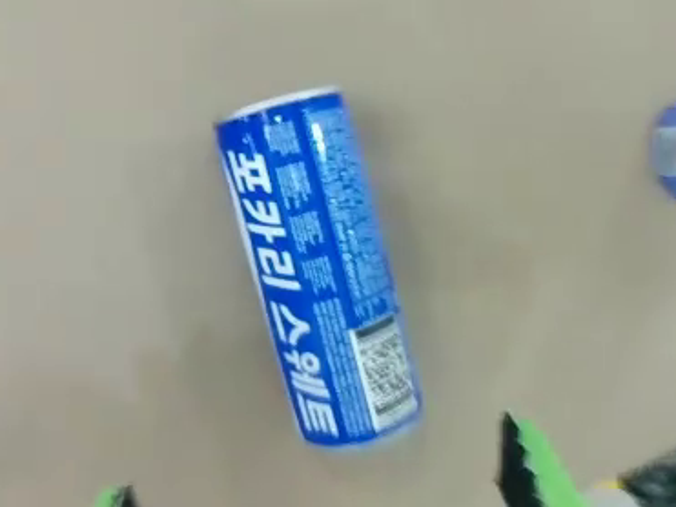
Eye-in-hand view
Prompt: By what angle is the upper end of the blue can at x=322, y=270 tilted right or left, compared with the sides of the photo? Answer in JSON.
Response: {"direction": "left", "degrees": 15}

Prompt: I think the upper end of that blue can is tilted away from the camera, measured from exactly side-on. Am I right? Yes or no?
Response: no

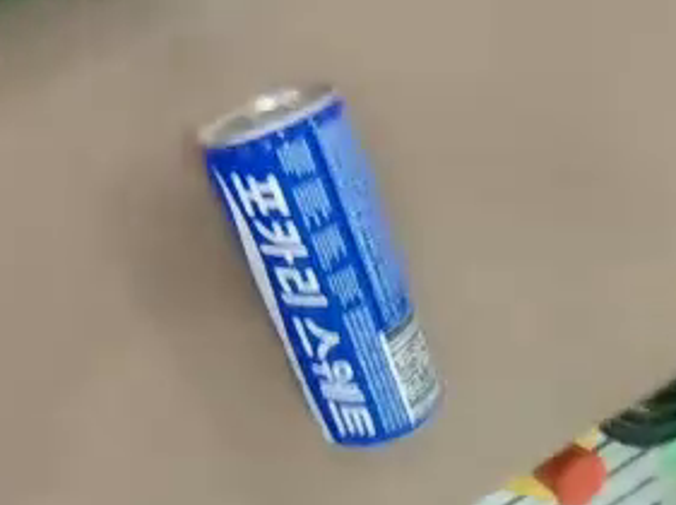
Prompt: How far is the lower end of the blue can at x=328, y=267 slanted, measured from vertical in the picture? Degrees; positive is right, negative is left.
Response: 20

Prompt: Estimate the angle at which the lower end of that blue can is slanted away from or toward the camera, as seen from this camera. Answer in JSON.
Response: {"direction": "away", "degrees": 22}

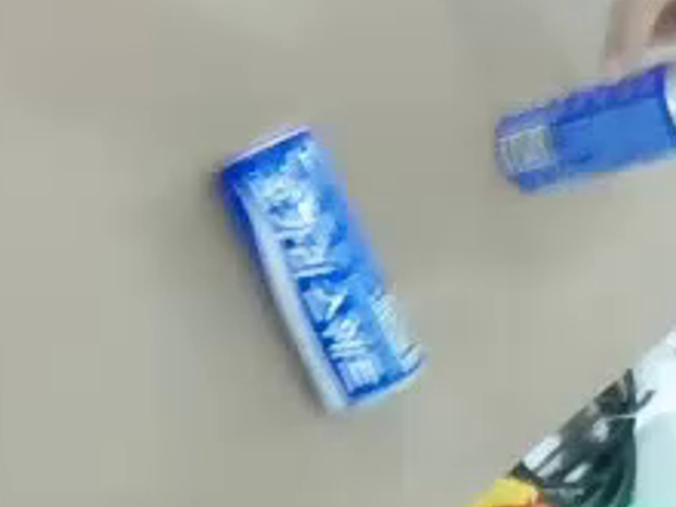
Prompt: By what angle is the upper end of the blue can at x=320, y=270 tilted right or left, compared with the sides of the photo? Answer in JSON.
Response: {"direction": "left", "degrees": 23}

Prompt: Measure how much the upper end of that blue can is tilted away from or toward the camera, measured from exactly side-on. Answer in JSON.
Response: {"direction": "toward", "degrees": 5}

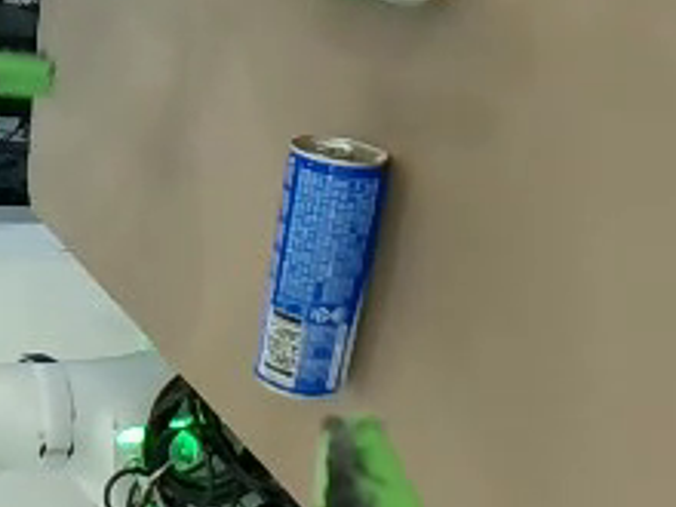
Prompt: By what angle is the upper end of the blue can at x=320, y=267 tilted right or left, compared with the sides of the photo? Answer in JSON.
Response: {"direction": "right", "degrees": 11}

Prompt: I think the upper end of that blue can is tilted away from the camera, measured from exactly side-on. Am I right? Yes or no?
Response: no

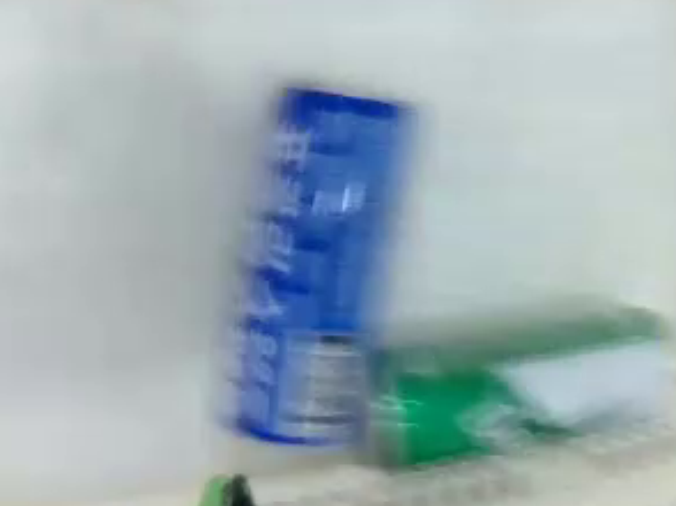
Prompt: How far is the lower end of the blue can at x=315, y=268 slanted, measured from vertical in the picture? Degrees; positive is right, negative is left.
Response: -10

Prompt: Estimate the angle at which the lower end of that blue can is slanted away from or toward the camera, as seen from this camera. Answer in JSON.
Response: {"direction": "away", "degrees": 10}

